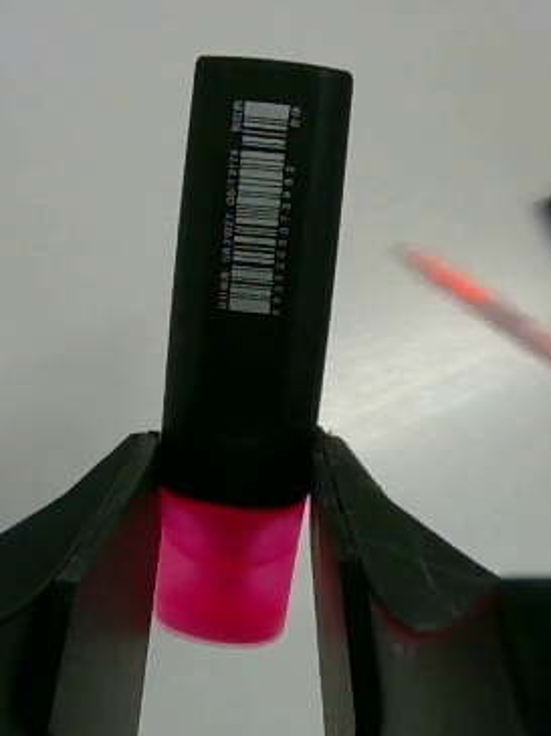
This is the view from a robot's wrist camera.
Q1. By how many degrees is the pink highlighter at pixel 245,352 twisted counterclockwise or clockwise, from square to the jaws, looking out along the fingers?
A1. CW by 8 degrees

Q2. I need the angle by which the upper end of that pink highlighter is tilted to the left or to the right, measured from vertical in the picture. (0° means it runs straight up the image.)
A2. Right by 6 degrees

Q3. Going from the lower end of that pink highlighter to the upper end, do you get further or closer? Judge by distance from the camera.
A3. Closer

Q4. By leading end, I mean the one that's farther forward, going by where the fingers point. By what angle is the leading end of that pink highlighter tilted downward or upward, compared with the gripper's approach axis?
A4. Up by 52 degrees

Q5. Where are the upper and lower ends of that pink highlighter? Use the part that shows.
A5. 275,61 and 216,644

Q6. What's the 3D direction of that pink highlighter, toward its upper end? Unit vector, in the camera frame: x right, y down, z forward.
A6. (0.11, -0.97, -0.22)

